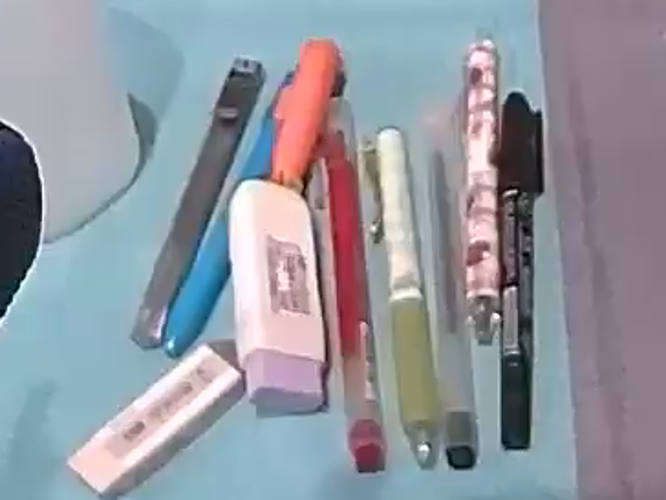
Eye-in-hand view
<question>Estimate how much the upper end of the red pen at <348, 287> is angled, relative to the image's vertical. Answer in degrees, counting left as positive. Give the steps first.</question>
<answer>Ends: upper <334, 101>; lower <367, 472>
Result: 5</answer>
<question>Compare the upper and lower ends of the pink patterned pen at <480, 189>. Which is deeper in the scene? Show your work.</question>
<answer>Ends: upper <479, 37>; lower <482, 341>
Axis, lower to upper (right, down, forward): [0.09, -0.79, 0.61]
Result: upper</answer>
